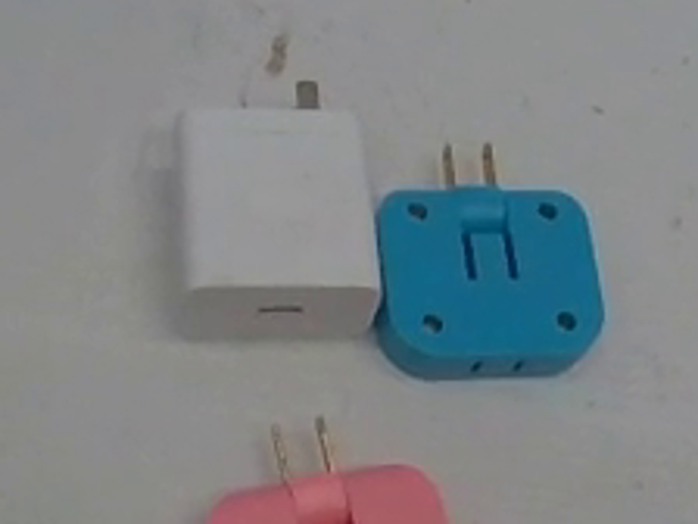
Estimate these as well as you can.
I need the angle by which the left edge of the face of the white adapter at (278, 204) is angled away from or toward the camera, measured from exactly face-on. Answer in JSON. {"direction": "toward", "degrees": 9}
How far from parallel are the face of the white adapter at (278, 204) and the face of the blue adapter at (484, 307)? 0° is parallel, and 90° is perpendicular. 0°
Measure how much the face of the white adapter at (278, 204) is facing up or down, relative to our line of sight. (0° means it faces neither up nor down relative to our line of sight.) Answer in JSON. {"direction": "up", "degrees": 32}
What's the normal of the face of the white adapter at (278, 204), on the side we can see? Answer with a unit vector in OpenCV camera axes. (0.18, -0.49, -0.85)
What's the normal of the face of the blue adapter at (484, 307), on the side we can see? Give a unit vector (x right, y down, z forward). (0.17, -0.49, -0.85)
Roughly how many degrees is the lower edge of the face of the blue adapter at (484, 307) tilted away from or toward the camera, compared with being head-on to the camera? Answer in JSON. {"direction": "toward", "degrees": 28}
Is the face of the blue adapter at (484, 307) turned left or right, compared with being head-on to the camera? Right
